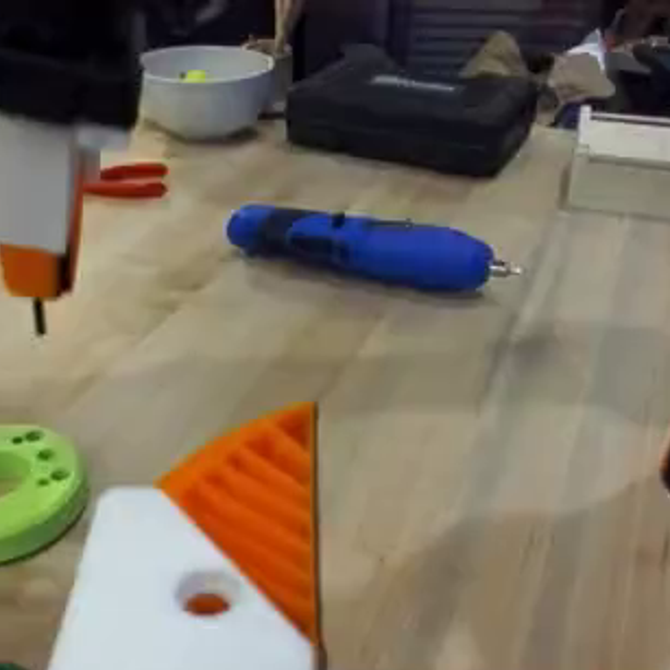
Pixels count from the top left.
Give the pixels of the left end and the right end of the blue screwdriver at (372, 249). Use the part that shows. (227, 226) and (520, 272)
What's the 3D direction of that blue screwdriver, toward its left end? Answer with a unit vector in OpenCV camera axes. x=-0.93, y=-0.19, z=0.31
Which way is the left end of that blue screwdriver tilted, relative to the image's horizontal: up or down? Up.
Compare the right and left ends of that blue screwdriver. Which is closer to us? The right end.
